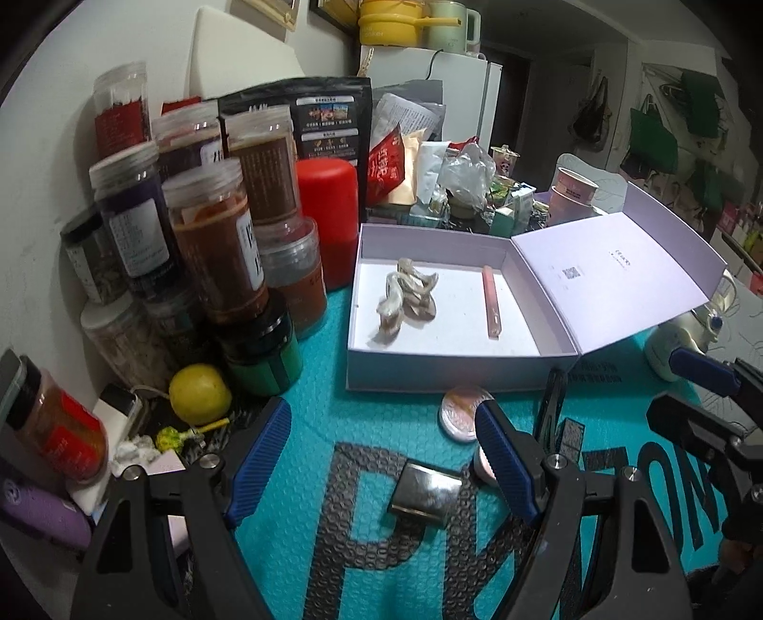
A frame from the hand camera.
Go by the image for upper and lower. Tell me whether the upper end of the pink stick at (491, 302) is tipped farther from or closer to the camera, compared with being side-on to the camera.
farther

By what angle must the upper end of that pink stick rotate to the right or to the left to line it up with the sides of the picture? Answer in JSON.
{"turn": "right", "degrees": 7}

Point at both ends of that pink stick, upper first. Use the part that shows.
(486, 265) and (495, 339)

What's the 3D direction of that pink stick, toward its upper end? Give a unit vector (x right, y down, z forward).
(0.20, -0.67, 0.72)

